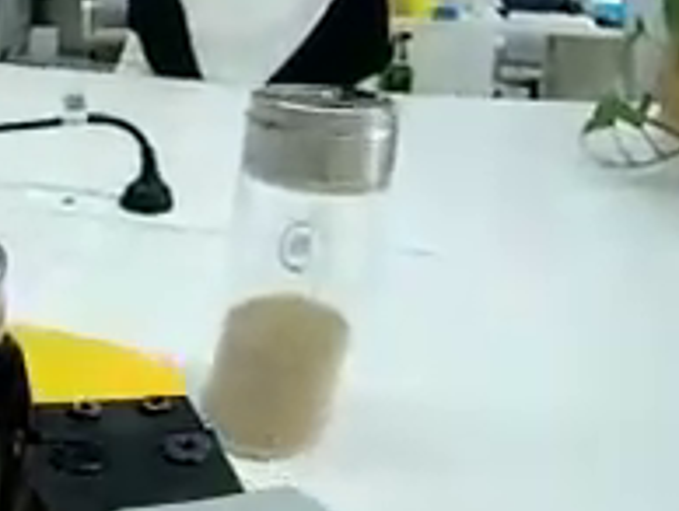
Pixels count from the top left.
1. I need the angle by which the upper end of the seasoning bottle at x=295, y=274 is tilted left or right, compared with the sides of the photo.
12 degrees right
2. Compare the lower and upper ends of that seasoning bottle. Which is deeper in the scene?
Lower
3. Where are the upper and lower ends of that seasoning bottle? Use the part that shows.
x=324, y=88 and x=243, y=454
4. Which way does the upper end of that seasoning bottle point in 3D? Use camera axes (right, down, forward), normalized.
[0.17, -0.92, -0.35]
